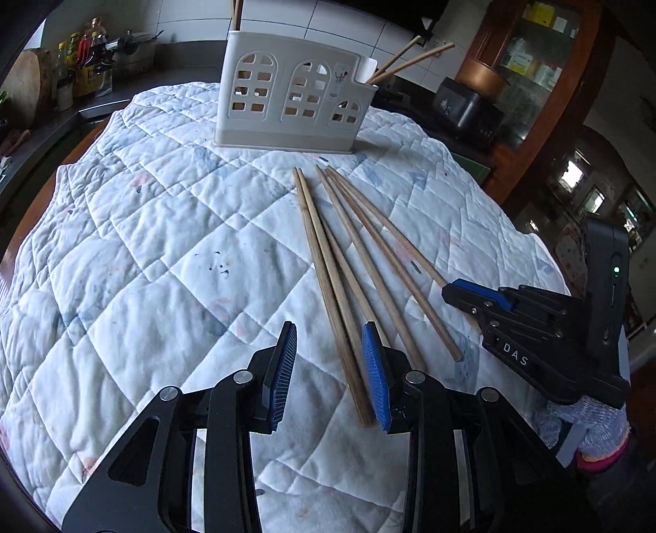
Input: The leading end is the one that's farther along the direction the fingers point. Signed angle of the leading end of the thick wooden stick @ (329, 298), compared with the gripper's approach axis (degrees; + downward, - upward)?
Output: -39
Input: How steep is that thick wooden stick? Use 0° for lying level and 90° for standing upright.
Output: 0 deg
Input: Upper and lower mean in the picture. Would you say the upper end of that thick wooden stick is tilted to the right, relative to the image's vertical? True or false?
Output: false
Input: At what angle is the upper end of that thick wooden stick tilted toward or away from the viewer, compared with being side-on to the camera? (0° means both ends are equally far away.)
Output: away by 37 deg
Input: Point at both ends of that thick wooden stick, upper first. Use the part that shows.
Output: (293, 169) and (367, 426)
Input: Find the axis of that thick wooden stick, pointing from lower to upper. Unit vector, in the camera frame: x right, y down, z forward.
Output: x=-0.24, y=-0.79, z=0.56
